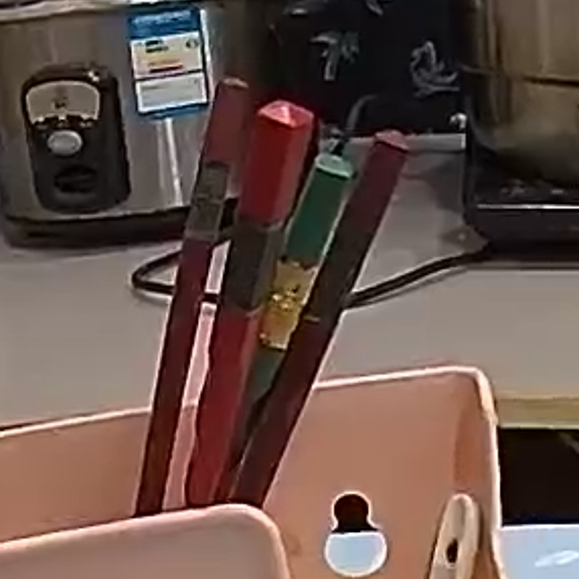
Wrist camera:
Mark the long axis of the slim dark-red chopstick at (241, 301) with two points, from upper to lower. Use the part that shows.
(286, 101) and (200, 504)
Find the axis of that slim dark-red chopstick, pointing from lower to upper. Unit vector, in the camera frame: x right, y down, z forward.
(0.18, -0.78, -0.60)
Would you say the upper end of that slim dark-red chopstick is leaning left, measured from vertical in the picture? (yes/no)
no
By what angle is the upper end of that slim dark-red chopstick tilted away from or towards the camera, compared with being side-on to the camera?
39° towards the camera
